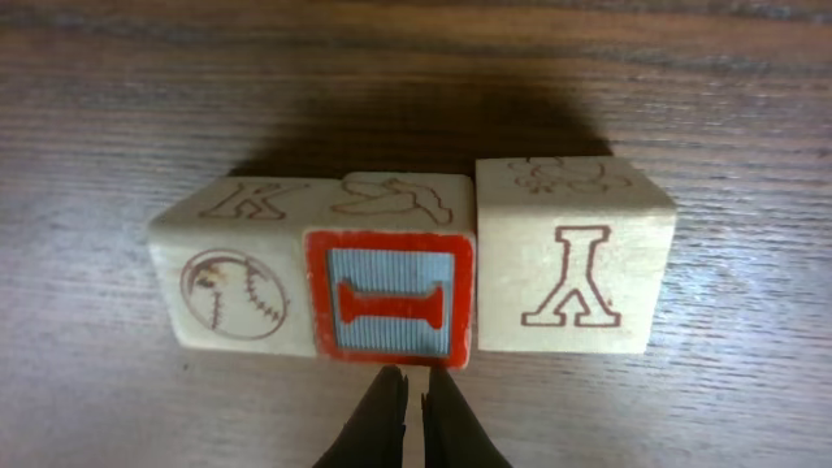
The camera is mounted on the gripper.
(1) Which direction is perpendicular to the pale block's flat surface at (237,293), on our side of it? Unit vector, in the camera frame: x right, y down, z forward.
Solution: (-0.11, 0.42, -0.90)
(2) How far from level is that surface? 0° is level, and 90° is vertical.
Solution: 1°
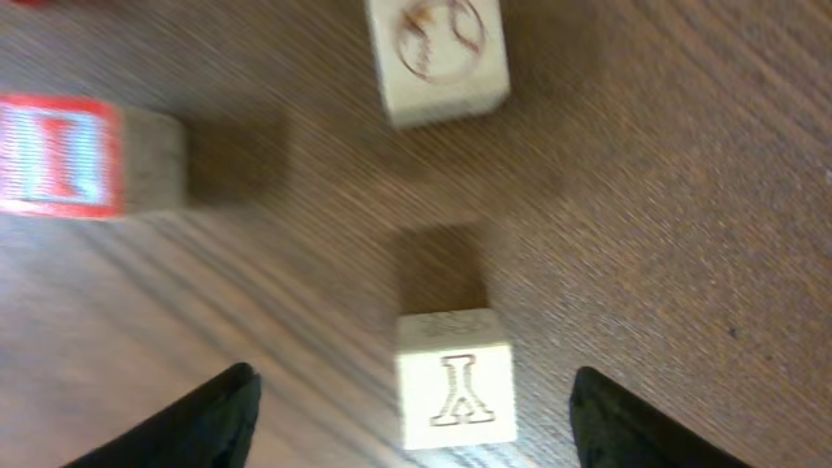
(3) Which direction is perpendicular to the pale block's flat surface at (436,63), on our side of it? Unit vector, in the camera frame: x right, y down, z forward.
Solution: (0.00, 0.14, -0.99)
